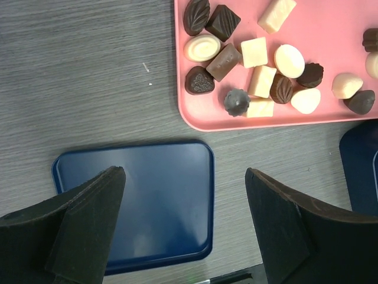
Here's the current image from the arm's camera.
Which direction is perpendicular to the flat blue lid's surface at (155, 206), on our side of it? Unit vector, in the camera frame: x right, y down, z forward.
(0.17, 0.34, -0.92)
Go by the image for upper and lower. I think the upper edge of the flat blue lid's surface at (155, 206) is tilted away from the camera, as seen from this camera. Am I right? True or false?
False.
